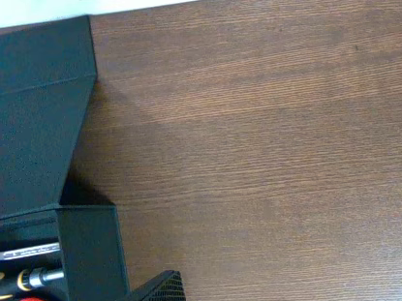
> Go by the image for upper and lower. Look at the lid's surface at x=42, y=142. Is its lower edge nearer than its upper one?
Yes
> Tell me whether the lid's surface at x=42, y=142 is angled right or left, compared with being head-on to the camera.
Left
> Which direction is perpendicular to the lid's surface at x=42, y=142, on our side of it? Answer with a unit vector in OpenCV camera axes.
x=-0.40, y=-0.56, z=-0.73
